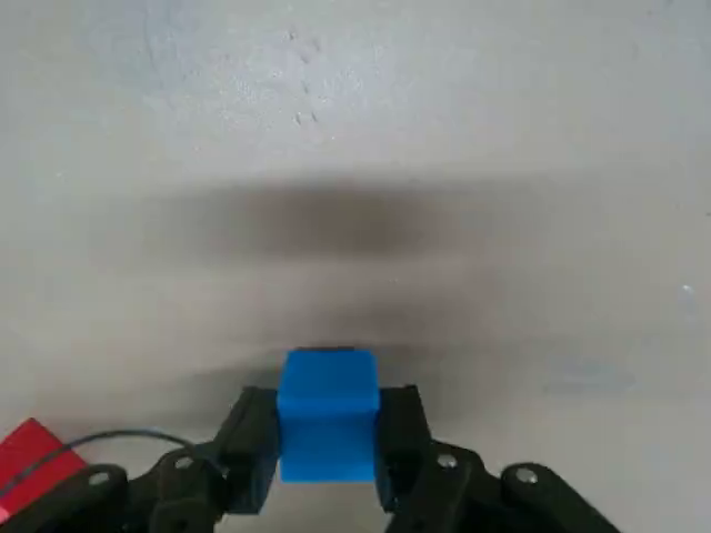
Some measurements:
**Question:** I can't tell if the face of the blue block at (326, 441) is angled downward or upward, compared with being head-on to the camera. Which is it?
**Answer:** Down.

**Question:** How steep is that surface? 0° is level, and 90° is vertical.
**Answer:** 4 degrees.

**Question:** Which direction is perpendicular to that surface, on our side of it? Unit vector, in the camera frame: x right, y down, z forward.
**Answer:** x=-0.01, y=0.32, z=-0.95

